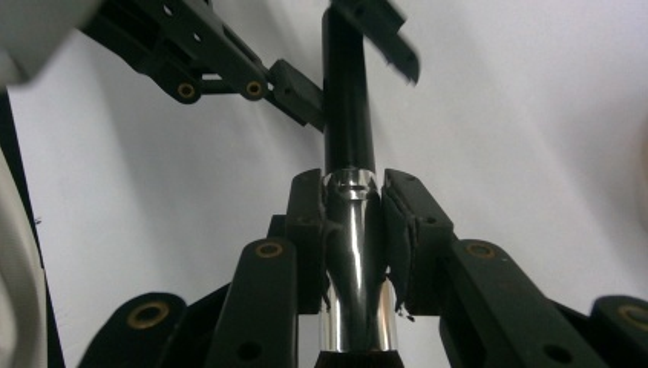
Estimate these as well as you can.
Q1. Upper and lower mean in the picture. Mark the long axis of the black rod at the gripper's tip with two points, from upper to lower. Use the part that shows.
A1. x=340, y=7 and x=350, y=172

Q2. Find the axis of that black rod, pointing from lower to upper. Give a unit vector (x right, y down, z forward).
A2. x=-0.03, y=-0.96, z=0.28

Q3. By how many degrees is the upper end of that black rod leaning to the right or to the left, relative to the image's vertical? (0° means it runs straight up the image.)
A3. left by 3 deg

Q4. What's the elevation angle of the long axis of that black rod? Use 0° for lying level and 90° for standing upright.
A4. 7 deg

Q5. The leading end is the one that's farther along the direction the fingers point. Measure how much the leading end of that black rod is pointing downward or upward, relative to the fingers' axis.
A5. up by 57 deg

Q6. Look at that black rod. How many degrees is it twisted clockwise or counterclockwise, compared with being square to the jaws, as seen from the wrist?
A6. CCW by 3 deg

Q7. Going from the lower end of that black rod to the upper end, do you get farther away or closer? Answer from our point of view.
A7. farther away

